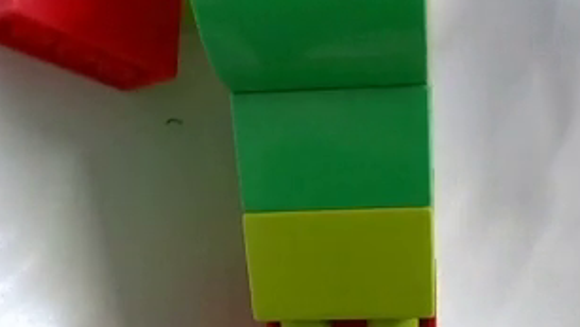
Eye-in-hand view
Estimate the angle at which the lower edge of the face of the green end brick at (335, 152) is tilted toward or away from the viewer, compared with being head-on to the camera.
4 degrees away from the viewer
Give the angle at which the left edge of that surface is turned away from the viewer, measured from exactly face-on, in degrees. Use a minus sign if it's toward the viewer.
6
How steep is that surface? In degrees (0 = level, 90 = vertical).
58 degrees
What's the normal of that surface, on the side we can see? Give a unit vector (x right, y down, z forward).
x=-0.16, y=0.09, z=-0.98
